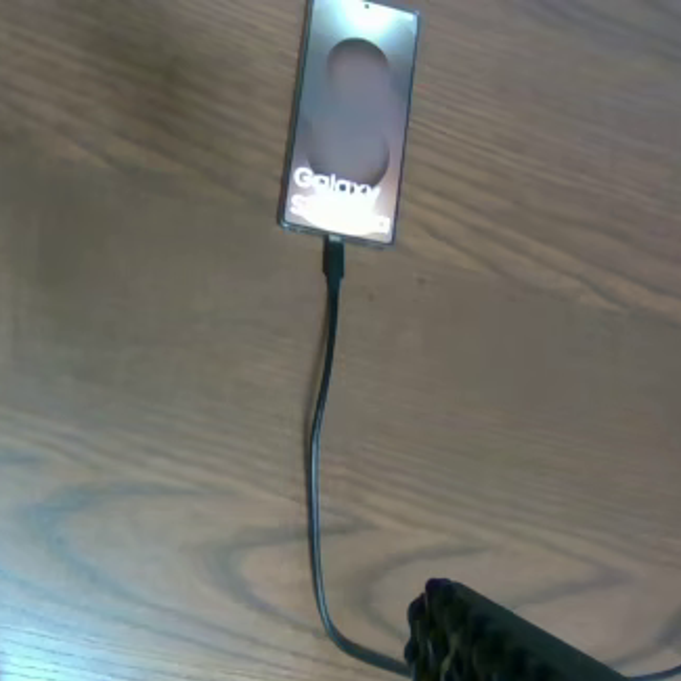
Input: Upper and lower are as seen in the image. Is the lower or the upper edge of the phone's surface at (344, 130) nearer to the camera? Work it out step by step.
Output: Normal (right, down, forward): [0.43, -0.12, -0.90]
Result: The lower edge
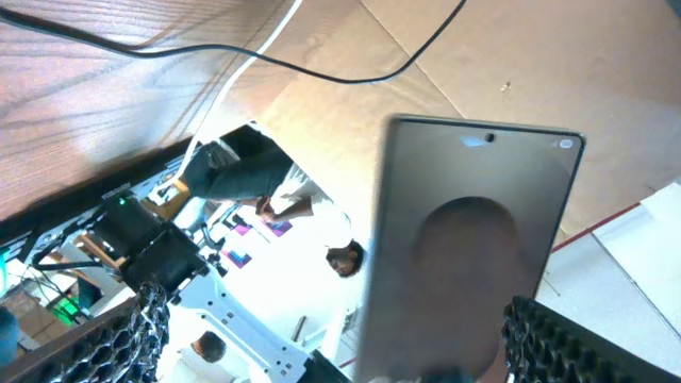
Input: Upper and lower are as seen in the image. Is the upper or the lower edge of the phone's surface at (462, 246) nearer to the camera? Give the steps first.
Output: Normal (right, down, forward): [0.05, 0.35, -0.94]
Result: The upper edge
